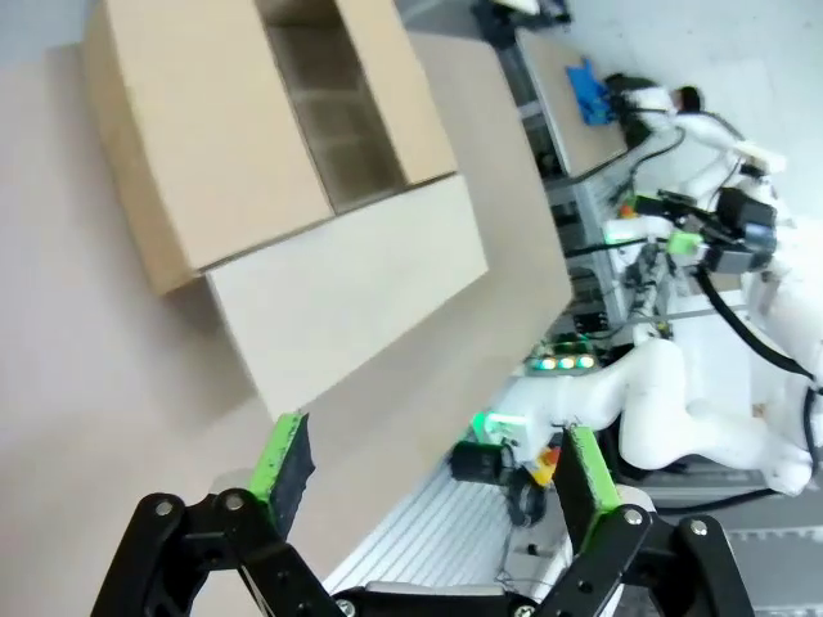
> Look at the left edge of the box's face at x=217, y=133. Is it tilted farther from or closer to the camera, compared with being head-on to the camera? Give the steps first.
Normal (right, down, forward): x=0.66, y=-0.07, z=-0.75
Result: closer
